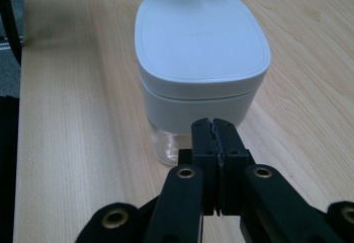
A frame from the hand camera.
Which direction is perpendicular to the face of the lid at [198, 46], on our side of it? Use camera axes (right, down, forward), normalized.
x=0.00, y=-0.48, z=-0.88
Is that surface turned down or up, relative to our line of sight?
up
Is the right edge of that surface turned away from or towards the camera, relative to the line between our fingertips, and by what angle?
away from the camera by 3 deg
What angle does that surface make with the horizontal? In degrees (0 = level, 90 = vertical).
2 deg
